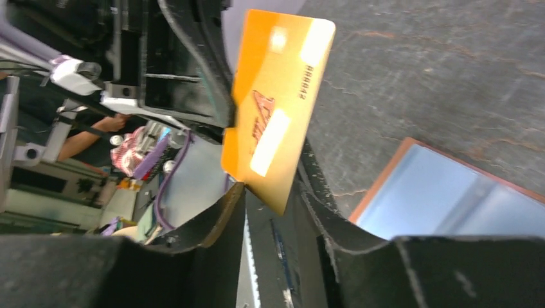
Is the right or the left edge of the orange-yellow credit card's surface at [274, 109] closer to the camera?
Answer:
right
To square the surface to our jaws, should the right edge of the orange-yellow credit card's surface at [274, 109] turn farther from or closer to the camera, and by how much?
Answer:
turn it farther from the camera by 46°
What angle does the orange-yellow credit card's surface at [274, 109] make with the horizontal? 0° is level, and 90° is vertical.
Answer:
27°
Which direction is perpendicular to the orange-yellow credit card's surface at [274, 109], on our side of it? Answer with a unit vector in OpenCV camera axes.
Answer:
(-0.71, 0.07, -0.70)
